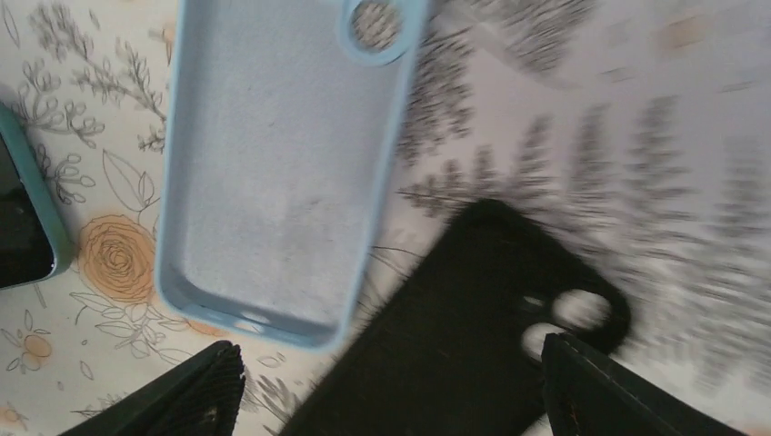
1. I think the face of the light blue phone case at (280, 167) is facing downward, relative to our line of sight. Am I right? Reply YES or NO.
YES
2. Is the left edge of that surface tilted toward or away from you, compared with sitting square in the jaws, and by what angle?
4° away
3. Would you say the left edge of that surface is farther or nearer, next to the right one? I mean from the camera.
Farther
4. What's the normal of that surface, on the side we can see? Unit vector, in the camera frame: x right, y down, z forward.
[-0.10, 0.26, -0.96]
